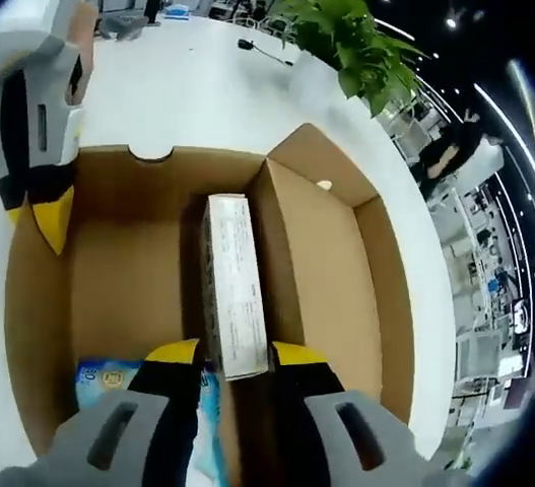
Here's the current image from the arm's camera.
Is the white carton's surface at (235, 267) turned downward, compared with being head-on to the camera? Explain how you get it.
Normal (right, down, forward): (0.39, -0.38, -0.84)
Result: No
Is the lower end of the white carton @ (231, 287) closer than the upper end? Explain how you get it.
Ends: lower (238, 379); upper (224, 194)
Axis, upper to lower (right, down, forward): (0.13, 0.93, -0.35)
Result: Yes
